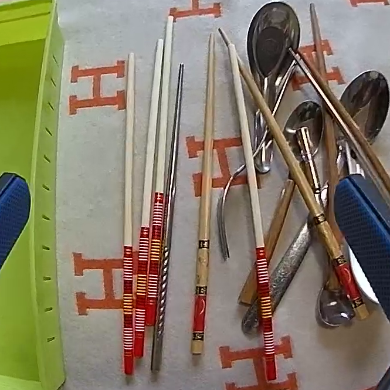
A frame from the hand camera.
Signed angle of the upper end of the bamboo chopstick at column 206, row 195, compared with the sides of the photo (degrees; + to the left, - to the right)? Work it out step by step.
Ends: upper column 211, row 33; lower column 195, row 354
Result: -3
